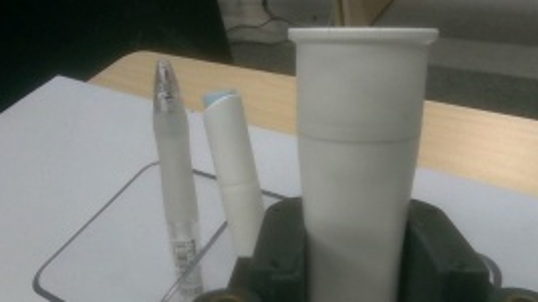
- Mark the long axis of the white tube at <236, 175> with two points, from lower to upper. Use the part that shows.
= <252, 255> and <220, 91>
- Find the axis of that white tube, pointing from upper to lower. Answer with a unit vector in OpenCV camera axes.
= [0.16, 0.98, 0.15]
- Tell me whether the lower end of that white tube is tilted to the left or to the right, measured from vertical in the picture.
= right
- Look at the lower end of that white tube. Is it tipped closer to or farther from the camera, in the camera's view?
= farther
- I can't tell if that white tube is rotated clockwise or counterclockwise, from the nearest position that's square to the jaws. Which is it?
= CCW
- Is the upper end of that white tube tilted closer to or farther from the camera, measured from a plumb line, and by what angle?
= 29° farther
